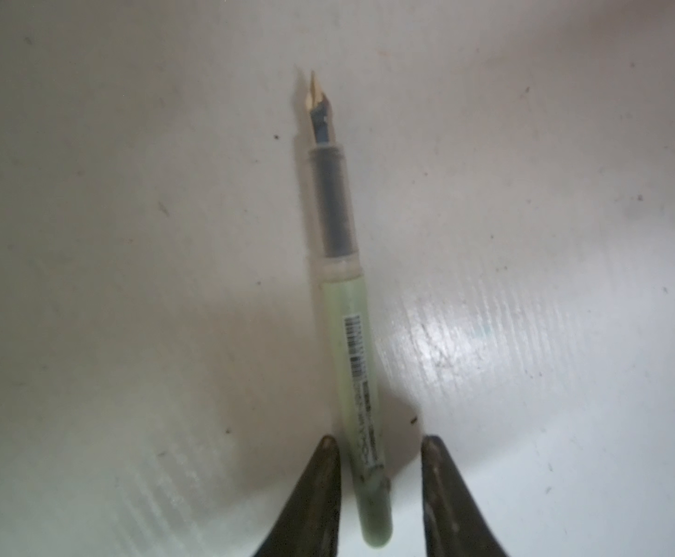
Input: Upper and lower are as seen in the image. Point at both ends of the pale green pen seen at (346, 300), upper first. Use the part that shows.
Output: (315, 72) and (380, 546)
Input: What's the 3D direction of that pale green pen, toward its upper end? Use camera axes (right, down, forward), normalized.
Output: (-0.14, -0.98, -0.13)
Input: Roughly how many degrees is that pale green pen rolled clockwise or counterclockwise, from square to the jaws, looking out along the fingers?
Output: 7 degrees counterclockwise.
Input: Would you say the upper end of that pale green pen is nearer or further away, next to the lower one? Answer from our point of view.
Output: Nearer.
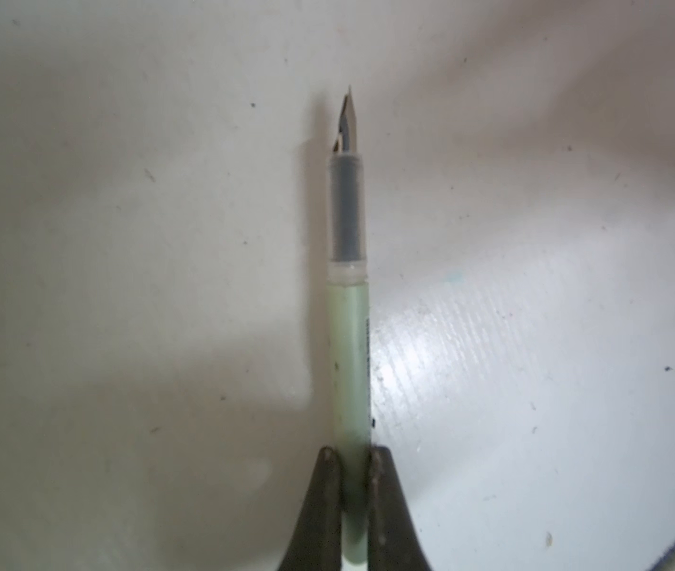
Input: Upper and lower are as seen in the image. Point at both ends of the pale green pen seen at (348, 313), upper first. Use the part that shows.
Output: (341, 89) and (356, 563)
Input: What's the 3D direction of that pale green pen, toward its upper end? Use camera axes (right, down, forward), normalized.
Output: (-0.03, -1.00, 0.00)
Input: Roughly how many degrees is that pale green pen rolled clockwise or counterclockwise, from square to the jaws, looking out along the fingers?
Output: 2 degrees counterclockwise.
